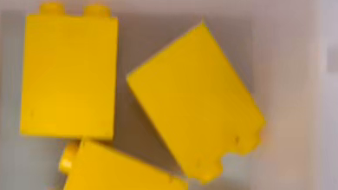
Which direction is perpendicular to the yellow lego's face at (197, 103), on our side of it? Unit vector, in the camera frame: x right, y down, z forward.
[0.08, -0.05, -1.00]
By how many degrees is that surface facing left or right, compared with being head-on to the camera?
Right by 7 deg.
